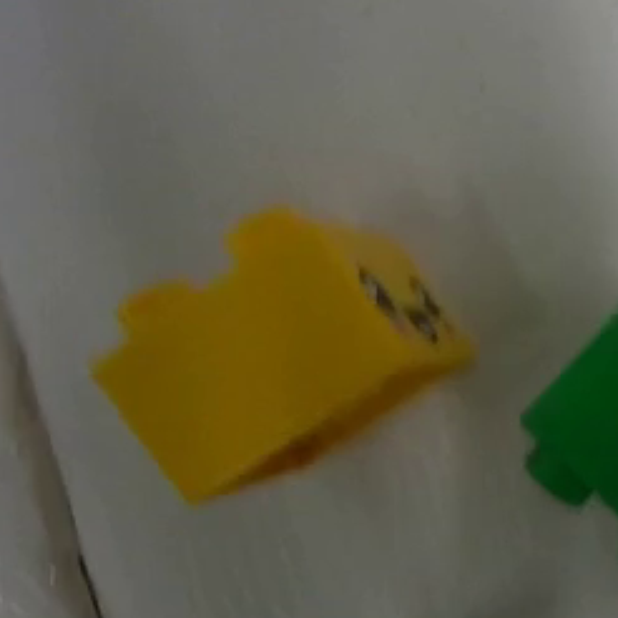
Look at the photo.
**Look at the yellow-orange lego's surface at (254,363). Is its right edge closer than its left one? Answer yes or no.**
Yes

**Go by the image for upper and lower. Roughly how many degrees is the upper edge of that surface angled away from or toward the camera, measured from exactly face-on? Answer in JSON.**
{"direction": "none", "degrees": 0}

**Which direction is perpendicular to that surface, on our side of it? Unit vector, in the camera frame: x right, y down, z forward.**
x=-0.31, y=-0.05, z=-0.95

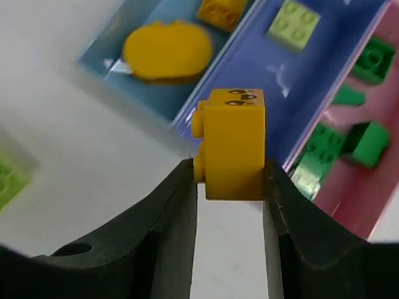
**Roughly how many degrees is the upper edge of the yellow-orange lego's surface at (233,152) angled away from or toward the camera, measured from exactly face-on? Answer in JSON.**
{"direction": "toward", "degrees": 6}

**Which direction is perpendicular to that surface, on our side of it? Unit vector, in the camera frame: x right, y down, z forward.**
x=-0.09, y=0.10, z=-0.99

